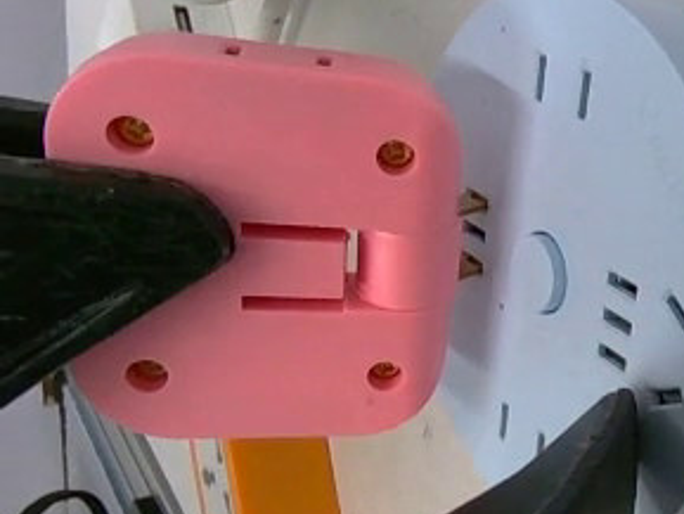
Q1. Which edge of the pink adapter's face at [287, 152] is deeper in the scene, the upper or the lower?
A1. Lower.

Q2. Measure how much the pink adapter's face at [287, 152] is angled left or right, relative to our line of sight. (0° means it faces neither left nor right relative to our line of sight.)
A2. Left by 3 degrees.

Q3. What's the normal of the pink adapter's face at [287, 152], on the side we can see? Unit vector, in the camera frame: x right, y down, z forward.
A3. (0.00, 0.41, -0.91)

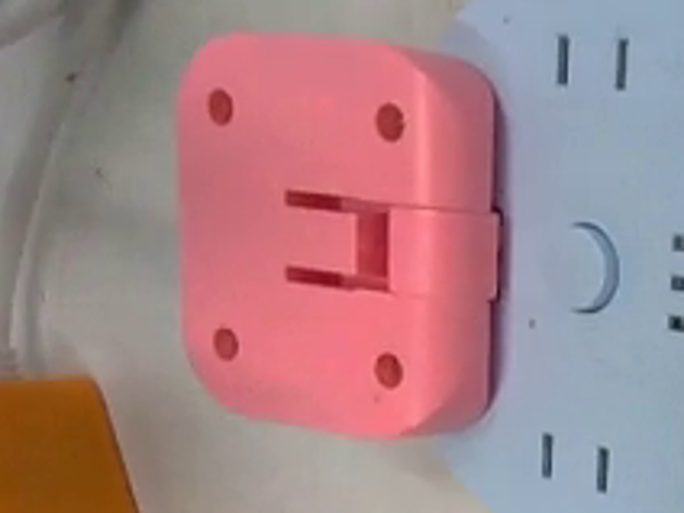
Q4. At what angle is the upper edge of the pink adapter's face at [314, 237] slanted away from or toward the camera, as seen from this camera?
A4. Toward by 1 degree.

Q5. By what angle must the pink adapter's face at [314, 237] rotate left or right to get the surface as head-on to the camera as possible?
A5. Turn it right by 47 degrees.

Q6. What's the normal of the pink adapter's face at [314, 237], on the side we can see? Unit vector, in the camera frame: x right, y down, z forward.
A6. (-0.72, 0.02, -0.69)

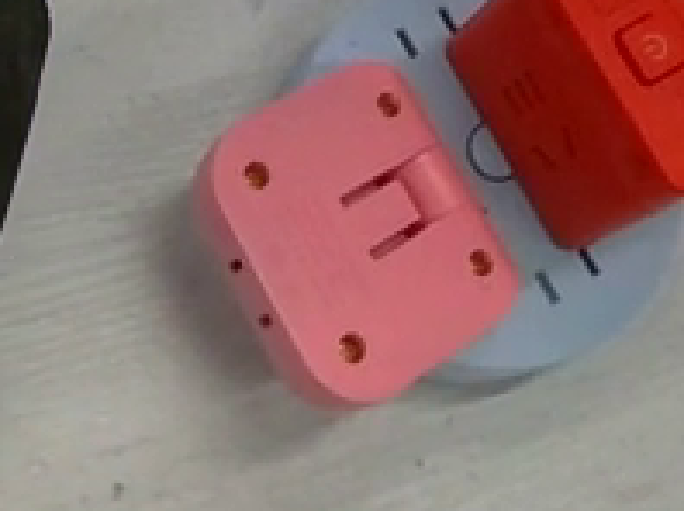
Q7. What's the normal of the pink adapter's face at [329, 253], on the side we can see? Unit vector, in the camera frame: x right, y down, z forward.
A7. (0.37, -0.23, -0.90)

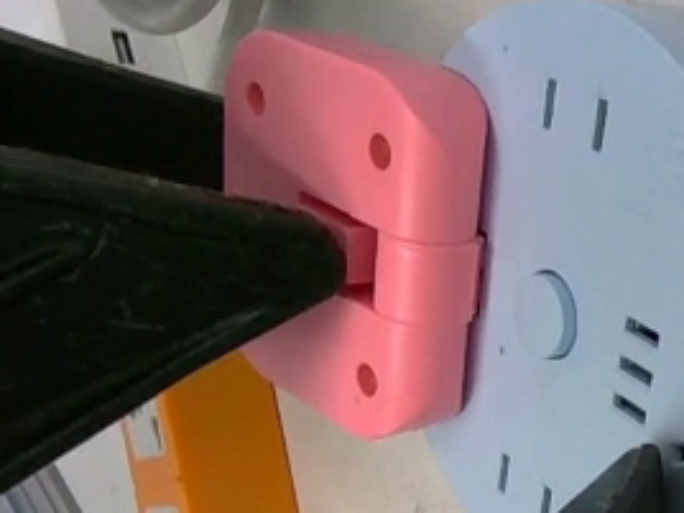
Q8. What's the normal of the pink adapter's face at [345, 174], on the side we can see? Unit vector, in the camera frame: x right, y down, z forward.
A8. (-0.82, 0.13, -0.56)

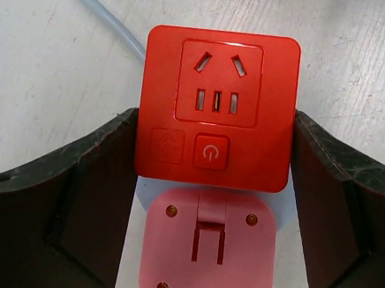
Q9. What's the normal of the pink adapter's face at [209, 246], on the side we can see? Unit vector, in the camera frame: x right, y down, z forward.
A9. (-0.12, -0.01, -0.99)

